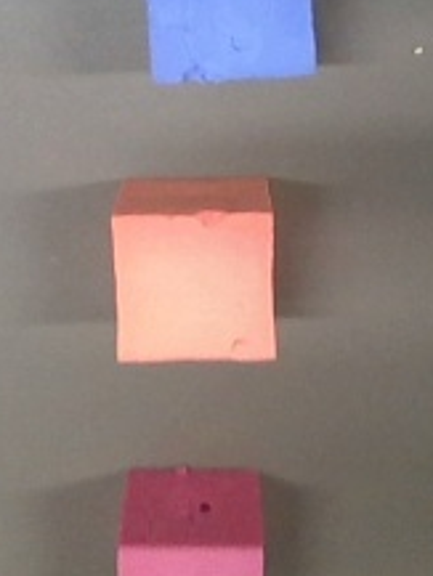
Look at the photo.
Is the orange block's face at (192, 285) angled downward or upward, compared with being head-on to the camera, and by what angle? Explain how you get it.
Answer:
Normal (right, down, forward): x=0.01, y=0.34, z=-0.94
Result: 20° downward
